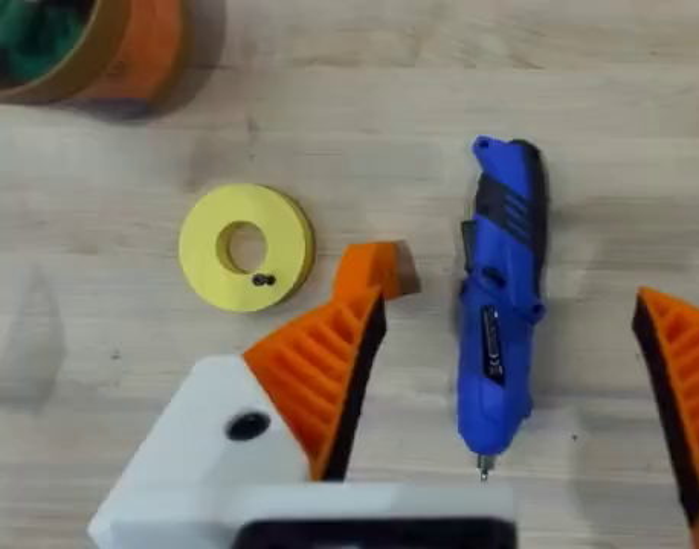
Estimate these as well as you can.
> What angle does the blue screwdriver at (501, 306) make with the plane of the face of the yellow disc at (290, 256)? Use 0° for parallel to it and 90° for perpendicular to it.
3 degrees
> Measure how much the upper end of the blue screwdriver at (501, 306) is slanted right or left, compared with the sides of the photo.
5 degrees right
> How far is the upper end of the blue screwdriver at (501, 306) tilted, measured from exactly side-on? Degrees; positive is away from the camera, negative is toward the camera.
-3
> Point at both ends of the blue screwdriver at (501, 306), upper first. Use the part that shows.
(516, 139) and (485, 481)
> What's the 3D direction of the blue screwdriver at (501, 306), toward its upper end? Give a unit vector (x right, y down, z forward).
[0.09, -1.00, -0.02]
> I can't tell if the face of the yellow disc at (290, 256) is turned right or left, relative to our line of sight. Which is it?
left
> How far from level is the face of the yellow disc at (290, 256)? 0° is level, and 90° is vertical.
1 degree
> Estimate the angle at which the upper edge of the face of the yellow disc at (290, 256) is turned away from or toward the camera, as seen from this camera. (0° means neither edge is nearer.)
1 degree toward the camera
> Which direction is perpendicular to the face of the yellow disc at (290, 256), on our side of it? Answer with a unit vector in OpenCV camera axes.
[-0.31, 0.05, -0.95]
